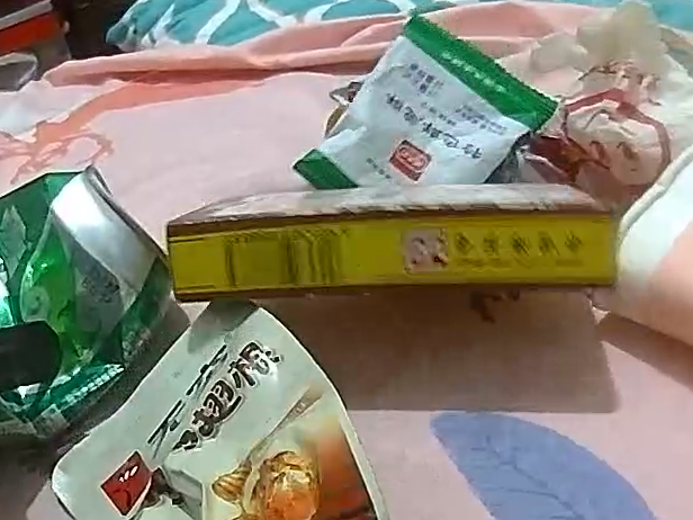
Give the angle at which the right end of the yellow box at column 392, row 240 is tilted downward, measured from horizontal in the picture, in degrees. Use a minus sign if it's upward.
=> -1
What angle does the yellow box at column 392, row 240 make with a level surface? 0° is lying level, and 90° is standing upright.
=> 1 degree
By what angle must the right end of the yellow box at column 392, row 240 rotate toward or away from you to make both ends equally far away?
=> Turn it 6 degrees away from me
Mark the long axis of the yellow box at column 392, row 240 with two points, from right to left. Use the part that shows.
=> column 616, row 241 and column 168, row 252
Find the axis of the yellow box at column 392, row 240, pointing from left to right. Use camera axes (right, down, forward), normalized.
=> (0.99, -0.03, -0.16)
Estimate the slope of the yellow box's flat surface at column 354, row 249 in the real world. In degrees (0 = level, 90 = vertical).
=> 56 degrees
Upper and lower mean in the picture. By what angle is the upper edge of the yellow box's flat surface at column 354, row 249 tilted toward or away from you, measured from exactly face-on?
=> 2 degrees toward
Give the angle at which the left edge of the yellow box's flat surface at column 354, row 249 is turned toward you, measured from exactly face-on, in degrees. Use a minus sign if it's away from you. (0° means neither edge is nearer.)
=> -7
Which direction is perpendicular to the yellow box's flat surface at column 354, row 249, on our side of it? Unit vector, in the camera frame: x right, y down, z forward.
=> (-0.14, 0.05, -0.99)
